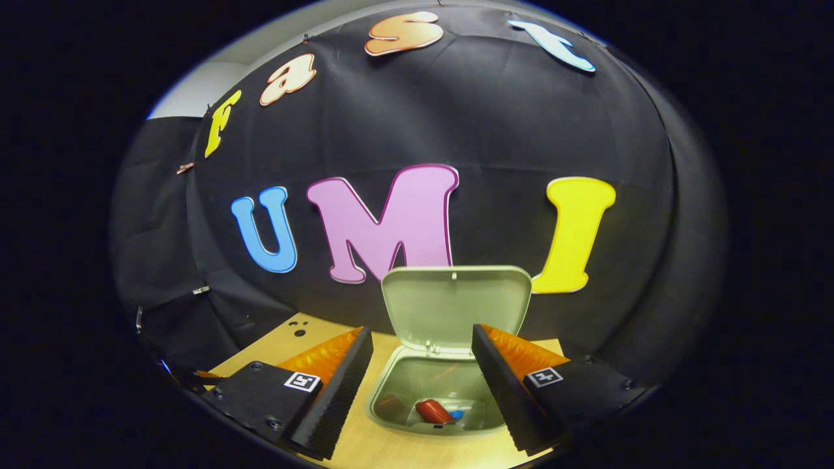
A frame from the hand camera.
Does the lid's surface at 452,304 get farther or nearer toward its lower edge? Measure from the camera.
farther
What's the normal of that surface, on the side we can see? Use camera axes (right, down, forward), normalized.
[-0.24, 0.36, -0.90]
